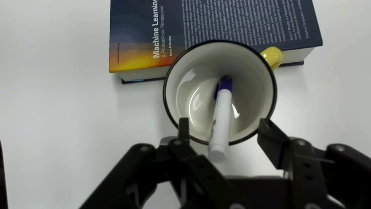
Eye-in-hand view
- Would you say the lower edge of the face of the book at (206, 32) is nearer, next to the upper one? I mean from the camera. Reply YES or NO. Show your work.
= Normal (right, down, forward): x=-0.15, y=-0.24, z=-0.96
Result: YES
